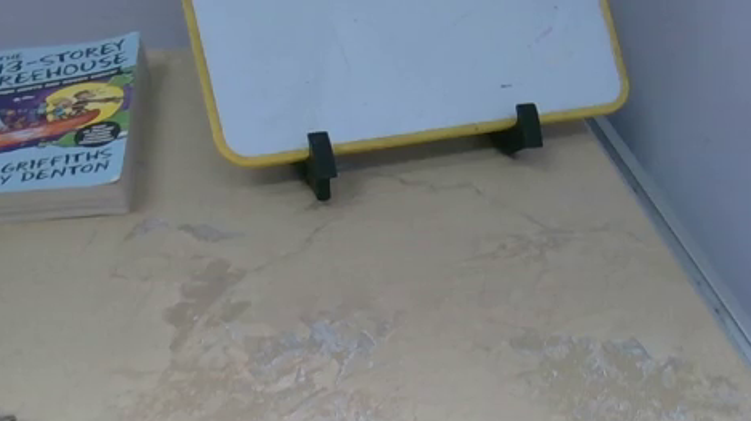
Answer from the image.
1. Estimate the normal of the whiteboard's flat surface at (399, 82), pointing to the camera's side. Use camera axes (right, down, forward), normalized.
(0.23, -0.34, -0.91)
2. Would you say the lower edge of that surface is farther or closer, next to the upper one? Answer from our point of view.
Closer
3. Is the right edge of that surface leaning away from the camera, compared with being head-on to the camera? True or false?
True
